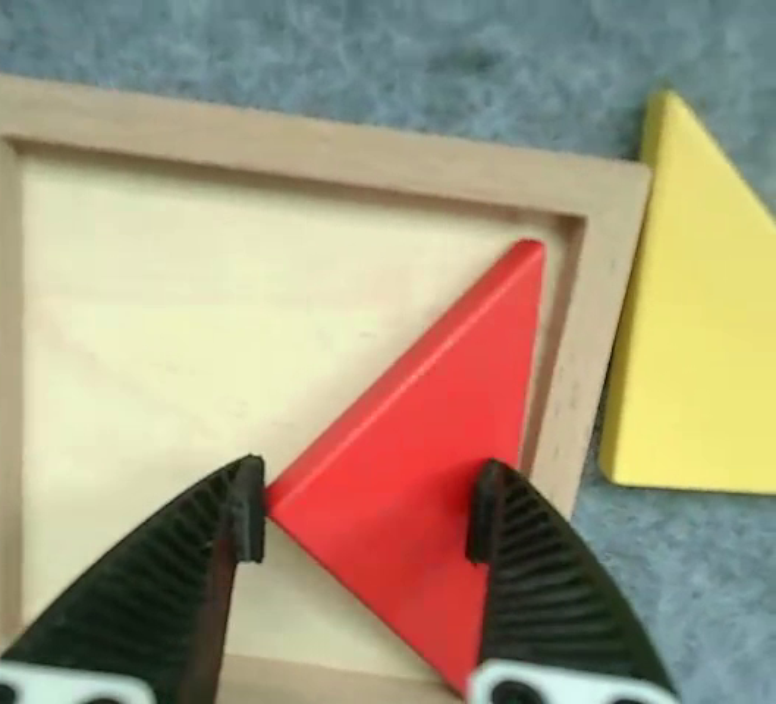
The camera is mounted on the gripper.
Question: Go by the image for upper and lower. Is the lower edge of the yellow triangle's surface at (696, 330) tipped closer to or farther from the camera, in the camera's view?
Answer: Farther from the camera.

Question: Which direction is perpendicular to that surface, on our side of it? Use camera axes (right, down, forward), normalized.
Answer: [0.04, 0.23, -0.97]

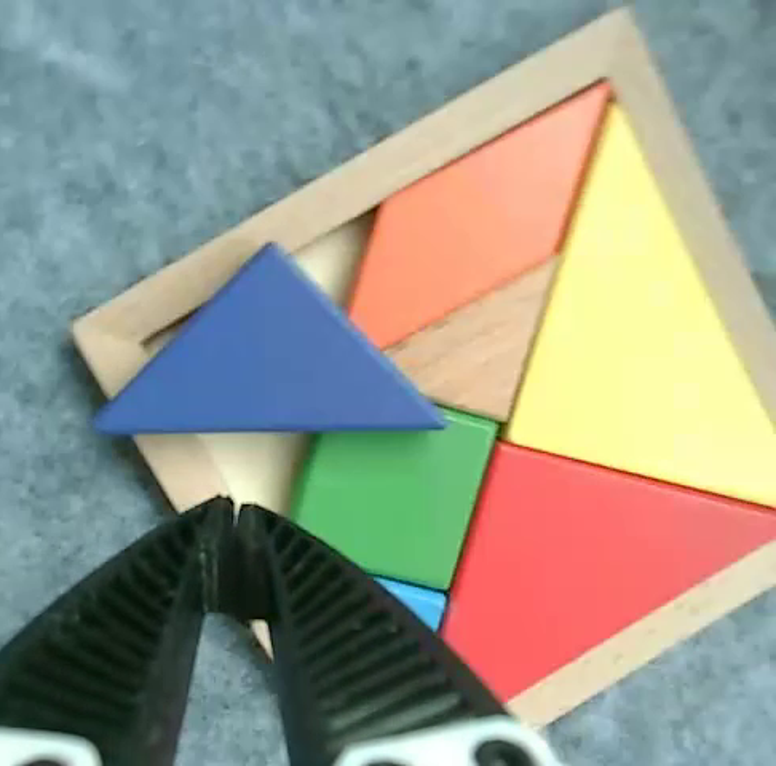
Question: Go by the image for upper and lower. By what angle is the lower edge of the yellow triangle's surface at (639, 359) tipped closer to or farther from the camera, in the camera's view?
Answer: 3° farther from the camera.

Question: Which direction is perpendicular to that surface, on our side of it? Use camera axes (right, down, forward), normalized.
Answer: [0.22, 0.07, -0.97]

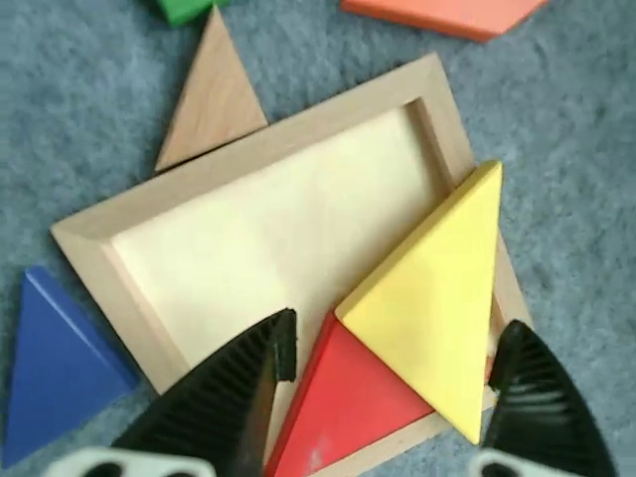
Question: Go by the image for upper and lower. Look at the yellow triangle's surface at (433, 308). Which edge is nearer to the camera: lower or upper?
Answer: The upper edge.

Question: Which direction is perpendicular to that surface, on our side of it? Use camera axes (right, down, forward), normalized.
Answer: [0.15, 0.21, -0.97]

